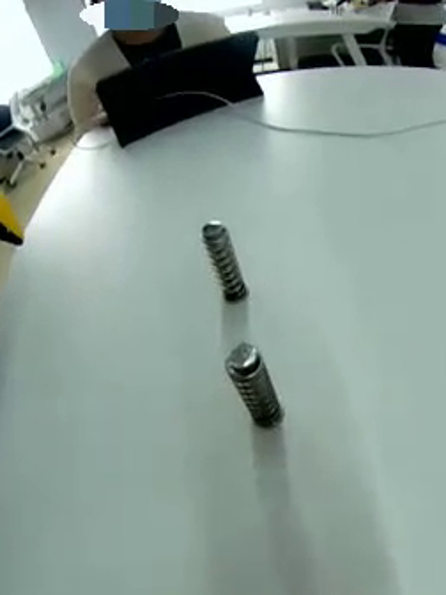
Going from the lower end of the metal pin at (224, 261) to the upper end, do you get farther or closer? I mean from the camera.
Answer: Closer.
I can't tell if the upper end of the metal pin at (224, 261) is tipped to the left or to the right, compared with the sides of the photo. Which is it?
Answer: Left.
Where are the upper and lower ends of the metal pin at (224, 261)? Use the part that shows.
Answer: (210, 221) and (238, 300)
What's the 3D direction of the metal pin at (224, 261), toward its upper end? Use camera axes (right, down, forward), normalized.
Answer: (-0.27, -0.66, -0.70)
